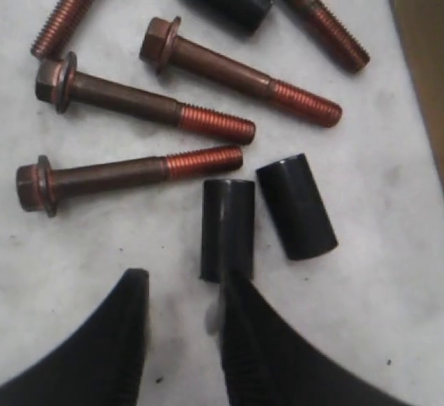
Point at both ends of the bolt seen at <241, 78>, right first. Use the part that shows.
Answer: <339, 119> and <144, 38>
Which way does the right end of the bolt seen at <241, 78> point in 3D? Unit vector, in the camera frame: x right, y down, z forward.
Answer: x=0.91, y=0.32, z=0.27
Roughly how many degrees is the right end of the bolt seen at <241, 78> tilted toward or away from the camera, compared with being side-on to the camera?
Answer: 13 degrees away
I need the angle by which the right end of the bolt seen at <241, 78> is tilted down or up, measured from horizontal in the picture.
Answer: 22 degrees down
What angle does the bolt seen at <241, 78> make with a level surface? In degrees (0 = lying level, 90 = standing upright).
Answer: 6 degrees
